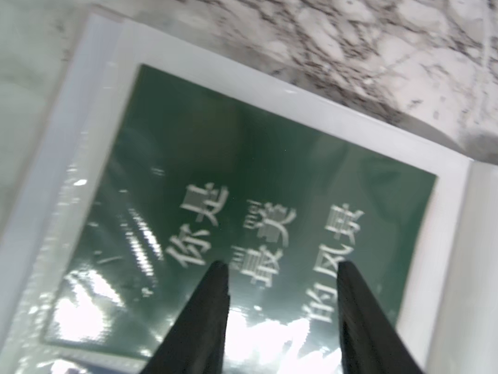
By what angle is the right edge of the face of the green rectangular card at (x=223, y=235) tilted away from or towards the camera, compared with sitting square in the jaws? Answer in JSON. {"direction": "away", "degrees": 15}
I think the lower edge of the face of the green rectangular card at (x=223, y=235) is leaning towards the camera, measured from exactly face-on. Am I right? Nope
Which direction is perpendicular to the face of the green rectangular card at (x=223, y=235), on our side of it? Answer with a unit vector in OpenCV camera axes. (0.17, 0.23, -0.96)
